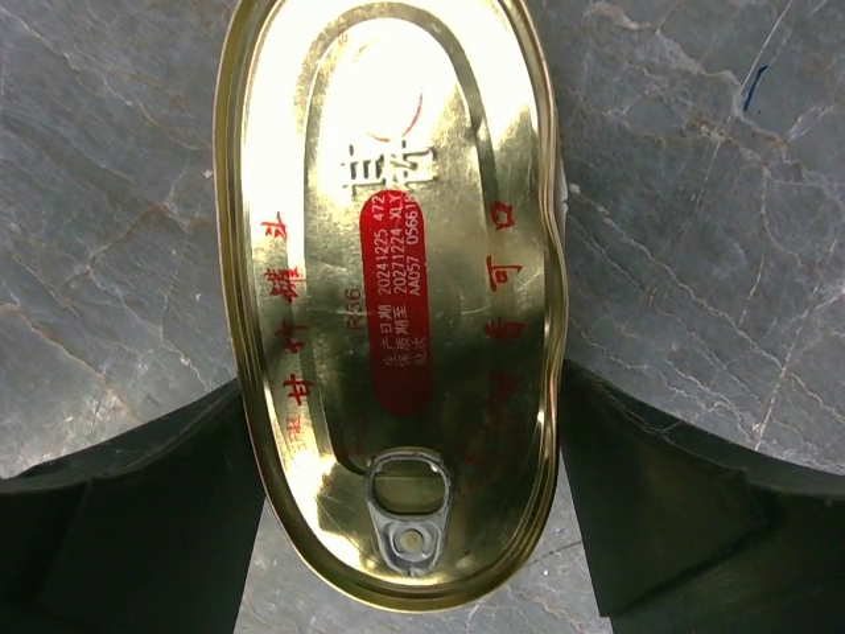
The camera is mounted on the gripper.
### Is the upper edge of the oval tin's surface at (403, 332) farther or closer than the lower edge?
closer

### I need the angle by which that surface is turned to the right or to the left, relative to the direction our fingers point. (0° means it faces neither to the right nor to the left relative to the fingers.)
8 degrees left

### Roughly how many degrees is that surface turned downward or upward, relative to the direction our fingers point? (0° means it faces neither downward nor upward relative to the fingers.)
39 degrees up

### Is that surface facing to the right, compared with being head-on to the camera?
nope

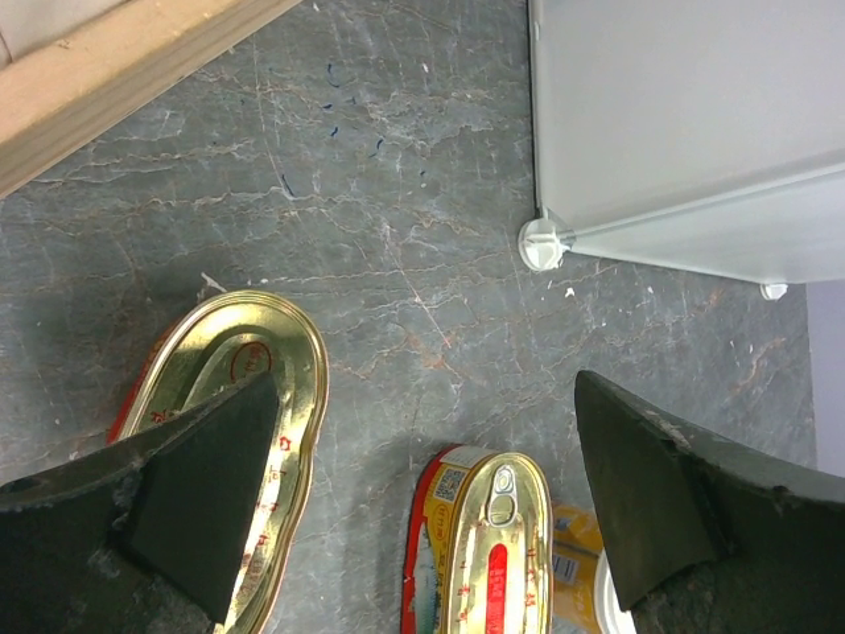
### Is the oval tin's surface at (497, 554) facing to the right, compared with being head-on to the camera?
yep

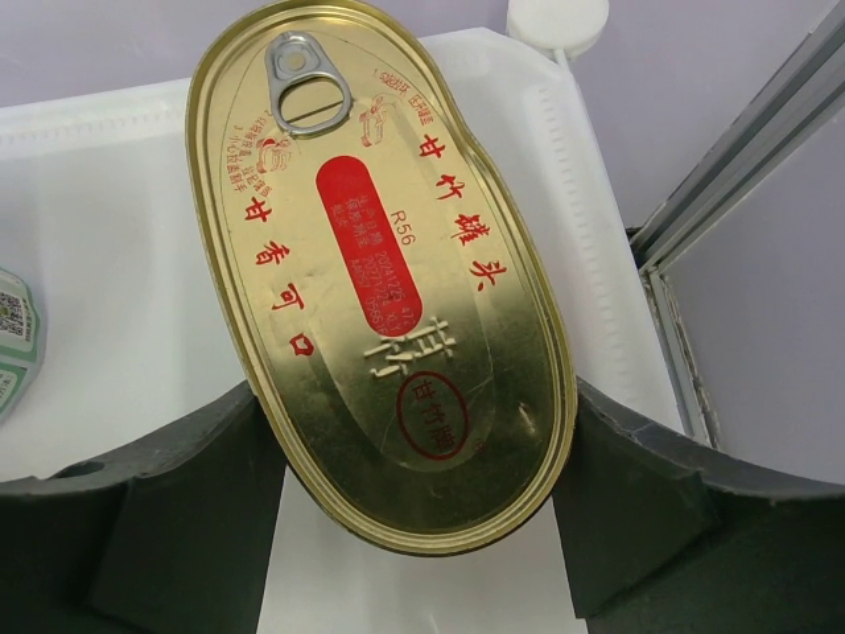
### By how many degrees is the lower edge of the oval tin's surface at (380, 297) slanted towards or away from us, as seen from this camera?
8 degrees towards

